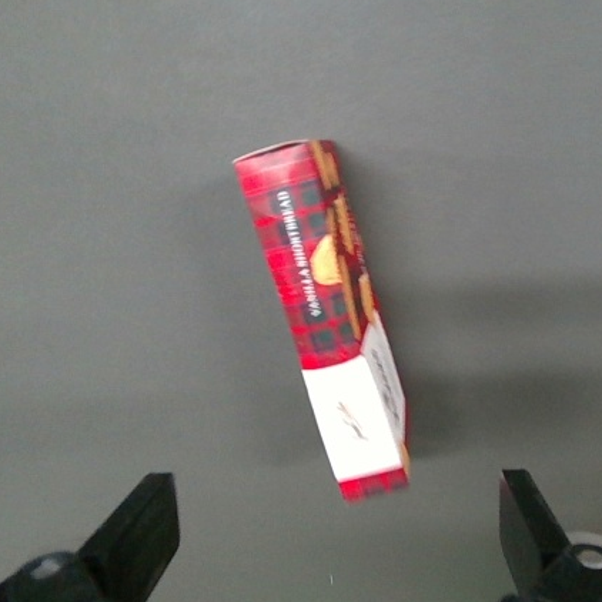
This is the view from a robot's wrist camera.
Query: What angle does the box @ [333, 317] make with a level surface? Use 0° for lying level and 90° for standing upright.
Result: 1°.
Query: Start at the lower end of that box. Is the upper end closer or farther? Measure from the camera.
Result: Closer.
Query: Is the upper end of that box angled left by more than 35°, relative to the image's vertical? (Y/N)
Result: N
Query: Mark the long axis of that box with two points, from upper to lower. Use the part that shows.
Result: [278, 144] and [388, 490]
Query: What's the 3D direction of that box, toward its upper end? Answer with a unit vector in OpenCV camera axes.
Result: x=-0.31, y=-0.93, z=-0.20
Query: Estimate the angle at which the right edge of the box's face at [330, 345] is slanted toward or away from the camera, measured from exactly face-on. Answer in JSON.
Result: {"direction": "toward", "degrees": 2}
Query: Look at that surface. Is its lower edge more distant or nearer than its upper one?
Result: More distant.
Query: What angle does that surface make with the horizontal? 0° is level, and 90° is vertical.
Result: 4°.
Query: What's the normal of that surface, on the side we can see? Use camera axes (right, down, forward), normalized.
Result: x=-0.09, y=0.24, z=-0.97
